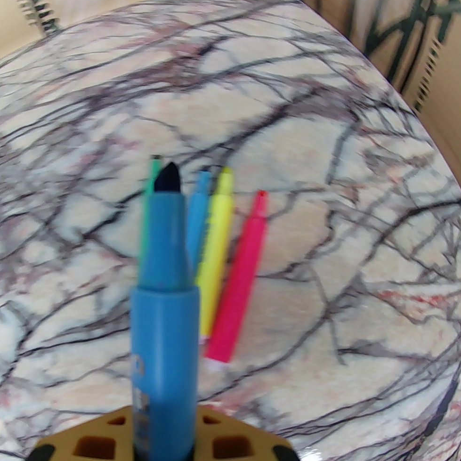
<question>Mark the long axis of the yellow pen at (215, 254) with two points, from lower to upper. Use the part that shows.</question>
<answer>(201, 341) and (225, 167)</answer>
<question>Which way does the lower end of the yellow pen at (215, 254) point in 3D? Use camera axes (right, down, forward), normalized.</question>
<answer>x=-0.10, y=0.92, z=-0.38</answer>
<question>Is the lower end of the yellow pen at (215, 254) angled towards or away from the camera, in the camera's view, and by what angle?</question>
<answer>19 deg towards</answer>
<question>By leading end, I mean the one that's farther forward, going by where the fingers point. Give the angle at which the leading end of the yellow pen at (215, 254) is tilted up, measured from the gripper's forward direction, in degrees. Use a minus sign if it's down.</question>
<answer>43</answer>
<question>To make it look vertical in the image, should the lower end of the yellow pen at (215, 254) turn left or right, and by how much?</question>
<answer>Turn it 8 deg right</answer>
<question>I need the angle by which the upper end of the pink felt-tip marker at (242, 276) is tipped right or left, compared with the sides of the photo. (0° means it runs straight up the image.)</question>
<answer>16 deg right</answer>
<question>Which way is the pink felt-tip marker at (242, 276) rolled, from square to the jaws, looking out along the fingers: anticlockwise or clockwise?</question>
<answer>Clockwise</answer>
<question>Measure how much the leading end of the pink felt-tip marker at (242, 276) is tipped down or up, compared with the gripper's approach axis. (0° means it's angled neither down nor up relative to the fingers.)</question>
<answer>44 deg up</answer>
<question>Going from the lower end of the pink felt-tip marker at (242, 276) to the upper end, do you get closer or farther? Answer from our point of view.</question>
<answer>Farther</answer>
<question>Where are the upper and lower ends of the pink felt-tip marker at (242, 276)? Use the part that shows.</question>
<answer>(263, 190) and (215, 360)</answer>
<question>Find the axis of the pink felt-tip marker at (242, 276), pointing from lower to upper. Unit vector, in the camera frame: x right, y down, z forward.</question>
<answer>x=0.26, y=-0.89, z=0.38</answer>
